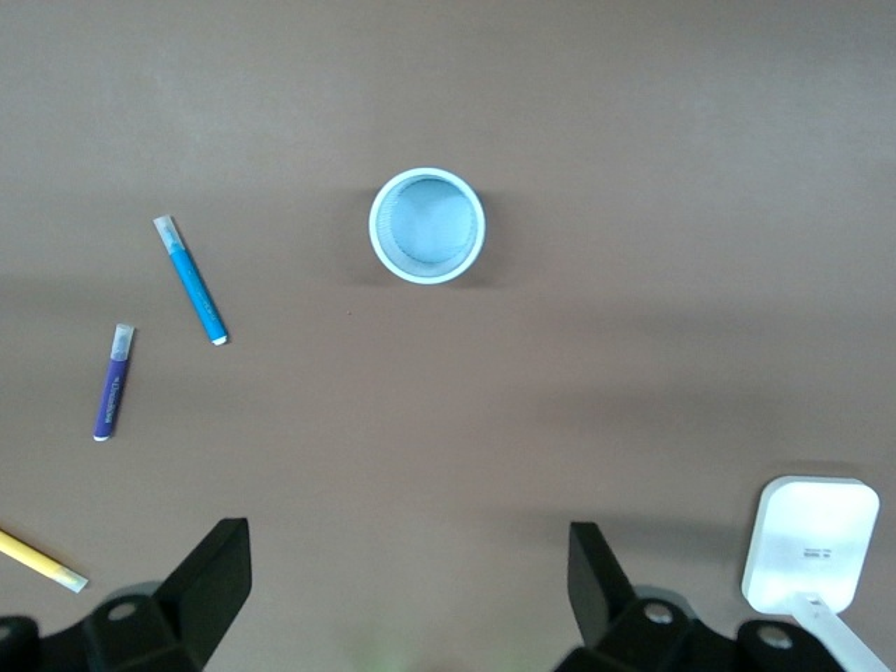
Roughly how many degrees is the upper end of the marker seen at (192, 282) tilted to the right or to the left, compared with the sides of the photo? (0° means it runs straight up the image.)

26° left

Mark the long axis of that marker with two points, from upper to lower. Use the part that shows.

(160, 217) and (222, 343)

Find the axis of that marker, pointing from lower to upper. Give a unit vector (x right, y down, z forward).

(-0.36, -0.91, -0.20)

